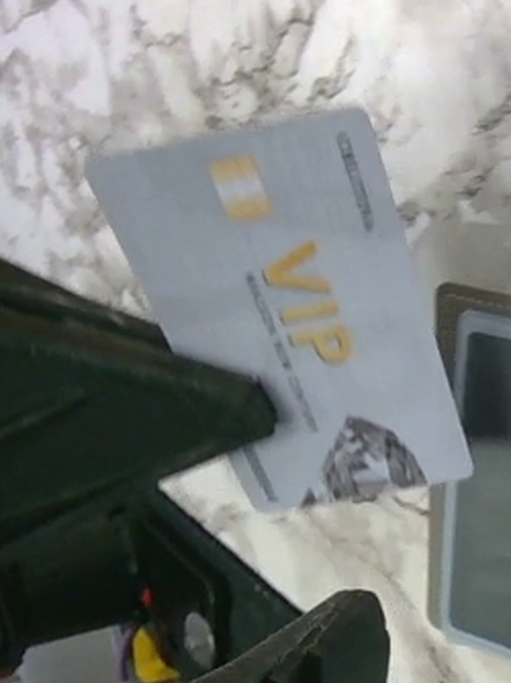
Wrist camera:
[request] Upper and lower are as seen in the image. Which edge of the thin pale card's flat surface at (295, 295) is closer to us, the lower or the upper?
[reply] Upper.
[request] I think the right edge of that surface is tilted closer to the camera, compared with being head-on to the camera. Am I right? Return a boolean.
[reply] True
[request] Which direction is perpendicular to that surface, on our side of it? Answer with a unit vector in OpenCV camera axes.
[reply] (-0.17, 0.41, -0.90)
